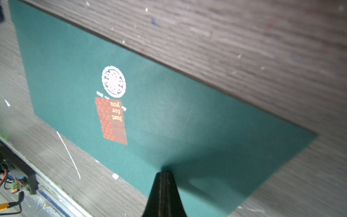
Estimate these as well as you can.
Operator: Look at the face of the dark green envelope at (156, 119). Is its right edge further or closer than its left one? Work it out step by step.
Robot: Normal (right, down, forward): x=-0.33, y=0.35, z=-0.88
Result: Closer
